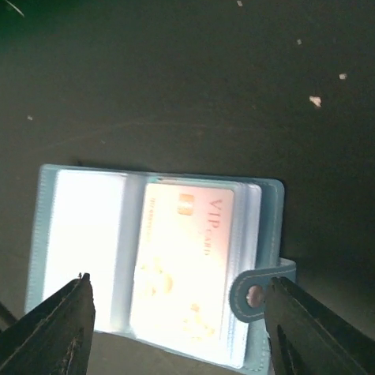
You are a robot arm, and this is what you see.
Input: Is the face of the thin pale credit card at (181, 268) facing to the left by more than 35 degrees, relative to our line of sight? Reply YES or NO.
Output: NO
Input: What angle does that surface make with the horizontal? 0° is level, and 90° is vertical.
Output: 1 degree
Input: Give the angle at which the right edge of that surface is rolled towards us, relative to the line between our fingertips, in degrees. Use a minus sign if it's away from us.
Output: 23
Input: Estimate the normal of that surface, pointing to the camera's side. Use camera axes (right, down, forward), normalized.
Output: (-0.35, -0.11, -0.93)
